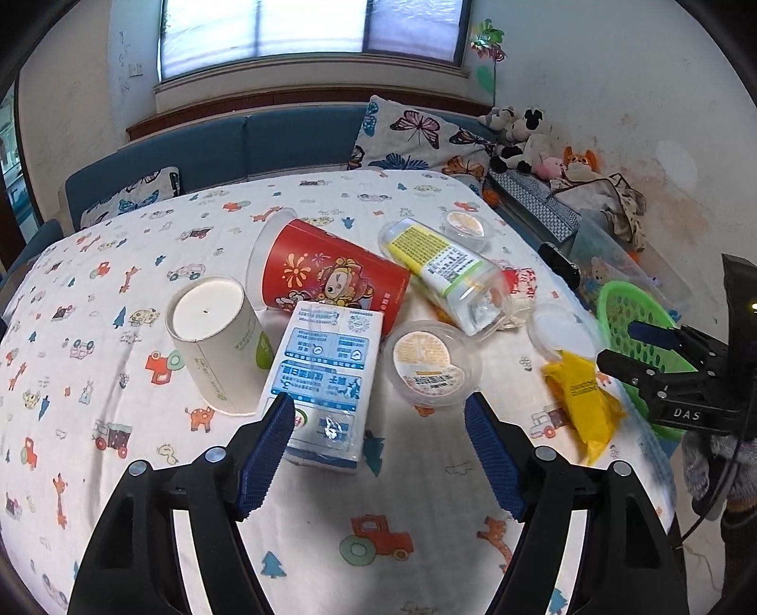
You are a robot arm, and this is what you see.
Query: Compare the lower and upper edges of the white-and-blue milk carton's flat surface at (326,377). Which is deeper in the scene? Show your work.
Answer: Normal (right, down, forward): x=0.07, y=-0.66, z=-0.75
Result: the upper edge
